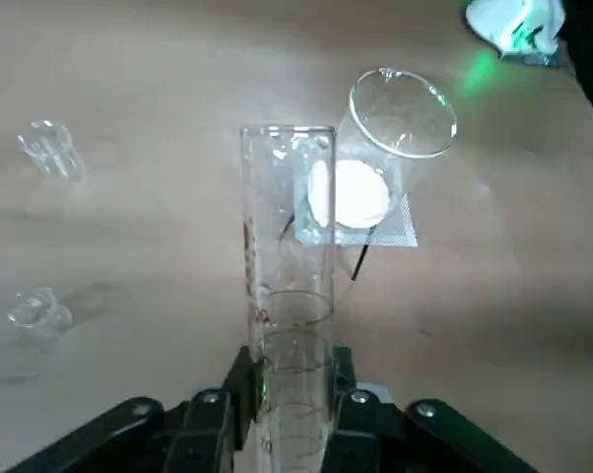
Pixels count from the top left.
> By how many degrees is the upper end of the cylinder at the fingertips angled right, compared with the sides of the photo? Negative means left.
-1
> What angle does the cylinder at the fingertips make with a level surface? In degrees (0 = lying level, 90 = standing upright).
37°
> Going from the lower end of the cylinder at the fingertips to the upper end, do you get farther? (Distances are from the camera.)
no
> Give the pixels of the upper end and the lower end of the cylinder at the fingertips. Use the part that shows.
(290, 126) and (294, 471)
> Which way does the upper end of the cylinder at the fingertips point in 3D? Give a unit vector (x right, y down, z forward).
(-0.01, -0.98, -0.21)
